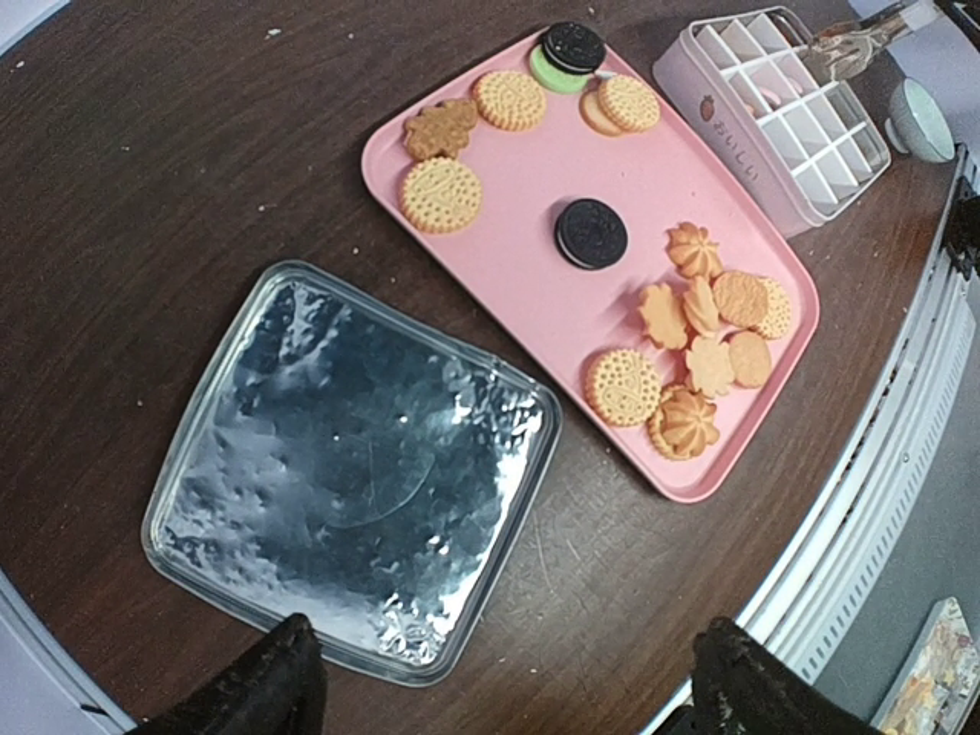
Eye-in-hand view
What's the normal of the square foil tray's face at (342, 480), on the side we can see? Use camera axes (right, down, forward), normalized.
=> x=0.26, y=-0.14, z=-0.95
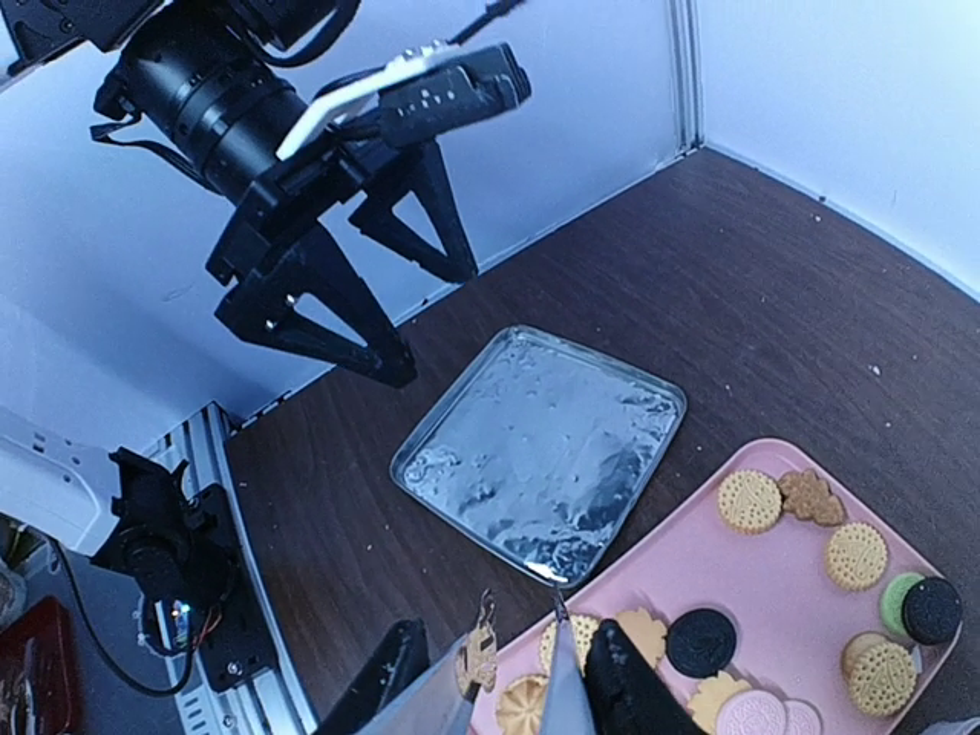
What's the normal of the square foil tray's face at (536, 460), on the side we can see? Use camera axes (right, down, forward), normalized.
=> x=-0.24, y=-0.61, z=-0.76
